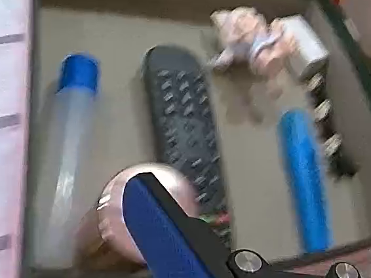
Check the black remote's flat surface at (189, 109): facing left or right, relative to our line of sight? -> right
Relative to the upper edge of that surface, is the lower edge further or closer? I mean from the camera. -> closer
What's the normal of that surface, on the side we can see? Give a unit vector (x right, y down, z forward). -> [0.45, -0.46, -0.77]
